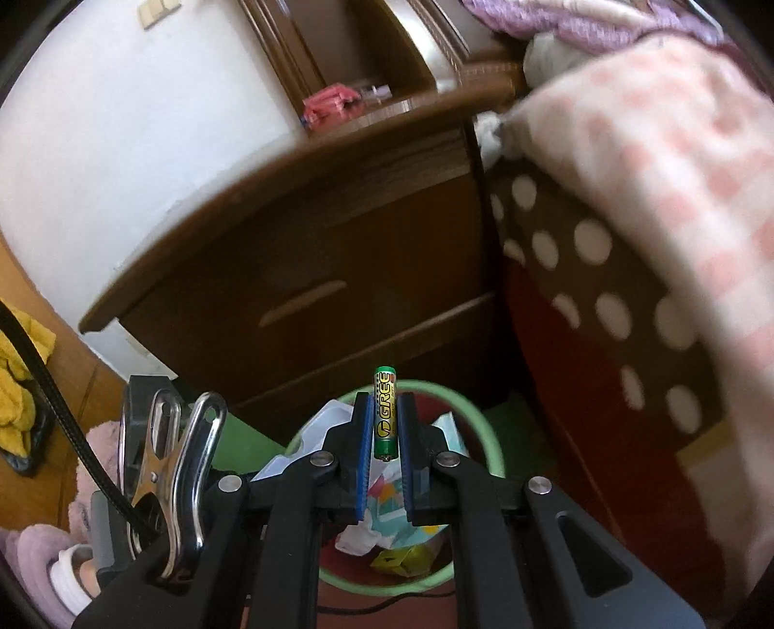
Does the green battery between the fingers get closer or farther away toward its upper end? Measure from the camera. farther away
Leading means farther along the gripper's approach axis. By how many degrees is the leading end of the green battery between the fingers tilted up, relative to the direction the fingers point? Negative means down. 39
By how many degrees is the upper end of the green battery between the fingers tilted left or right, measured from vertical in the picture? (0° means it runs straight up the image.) 0 degrees
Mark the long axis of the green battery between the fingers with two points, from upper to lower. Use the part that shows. (385, 366) and (386, 462)
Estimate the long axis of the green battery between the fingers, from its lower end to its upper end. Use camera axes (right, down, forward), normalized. [-0.01, -0.79, 0.62]
